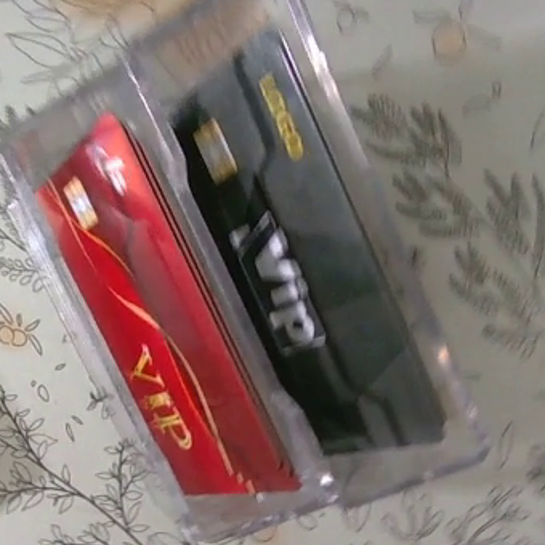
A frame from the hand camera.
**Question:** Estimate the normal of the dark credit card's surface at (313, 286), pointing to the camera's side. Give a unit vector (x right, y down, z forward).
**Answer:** [-0.43, 0.22, -0.88]

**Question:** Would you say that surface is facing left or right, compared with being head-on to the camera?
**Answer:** Left.

